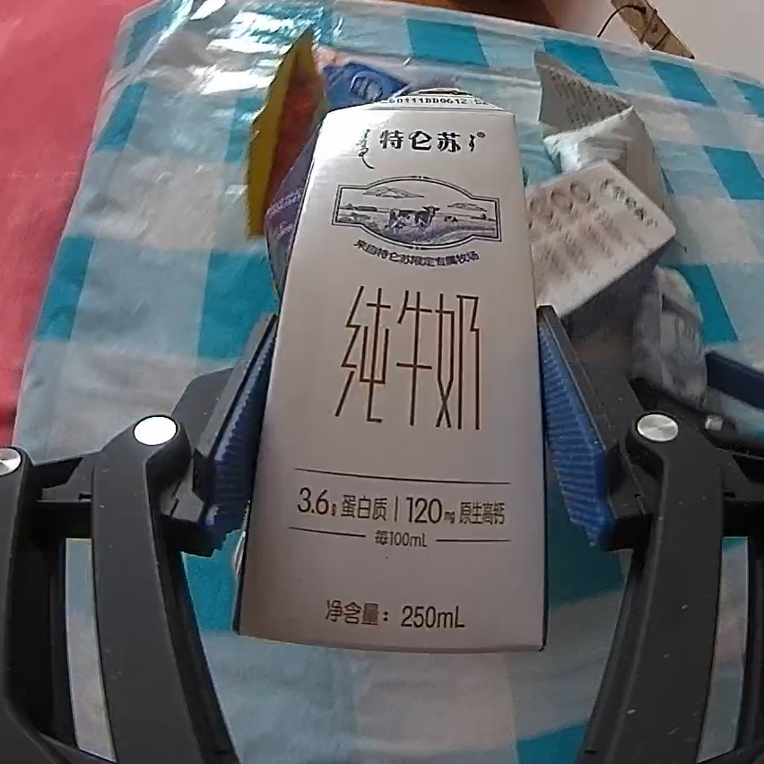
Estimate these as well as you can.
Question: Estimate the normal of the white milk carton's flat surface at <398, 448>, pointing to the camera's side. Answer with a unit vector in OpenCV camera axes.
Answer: x=0.07, y=-0.30, z=-0.95

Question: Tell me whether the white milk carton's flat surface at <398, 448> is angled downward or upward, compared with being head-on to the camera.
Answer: up

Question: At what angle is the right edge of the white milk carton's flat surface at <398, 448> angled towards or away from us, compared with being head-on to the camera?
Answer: 6 degrees away

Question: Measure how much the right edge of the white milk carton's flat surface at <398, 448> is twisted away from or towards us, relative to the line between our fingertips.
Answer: 6 degrees away

